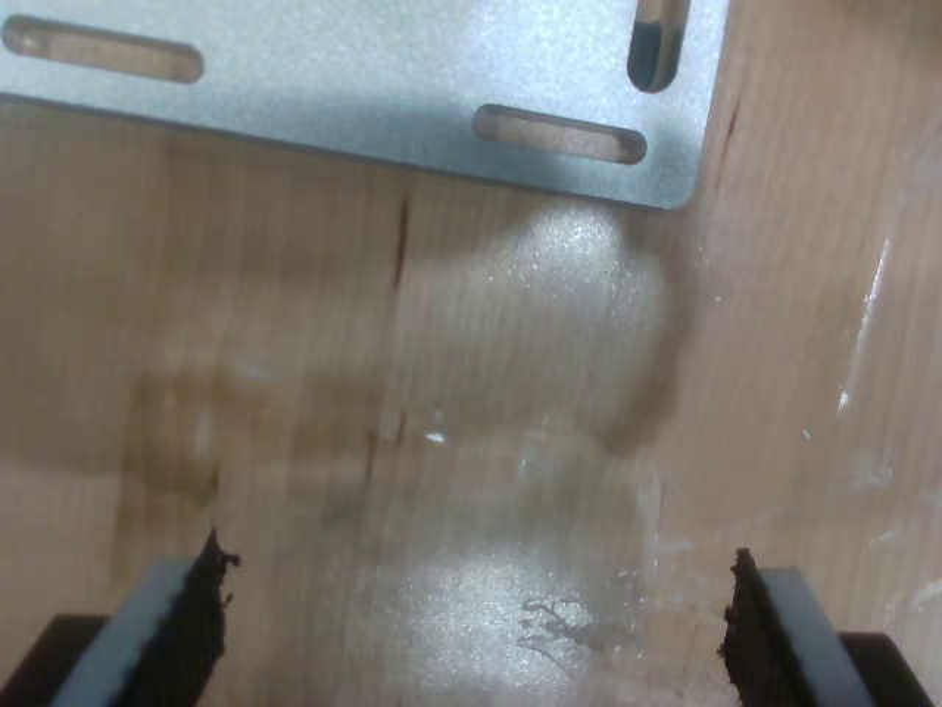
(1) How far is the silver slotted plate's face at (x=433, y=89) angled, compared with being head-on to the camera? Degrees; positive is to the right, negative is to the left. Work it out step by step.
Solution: Normal (right, down, forward): [0.10, 0.18, -0.98]
Result: 4
